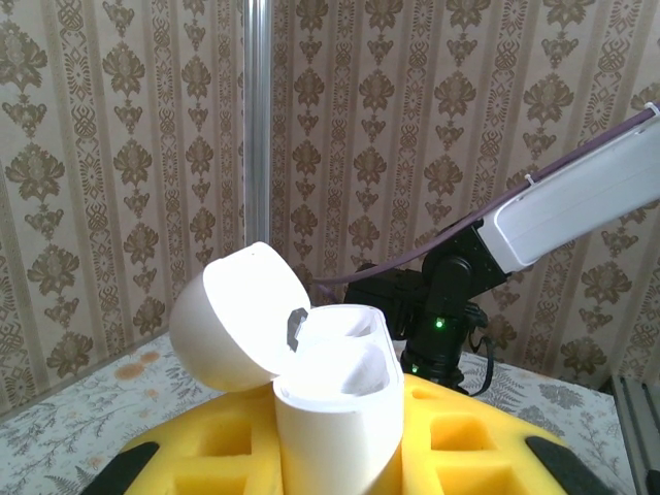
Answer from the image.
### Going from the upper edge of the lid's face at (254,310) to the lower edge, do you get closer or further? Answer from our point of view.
Closer.

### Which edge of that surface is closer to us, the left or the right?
The left edge.

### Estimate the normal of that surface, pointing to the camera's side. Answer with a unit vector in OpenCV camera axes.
x=0.66, y=-0.57, z=-0.49

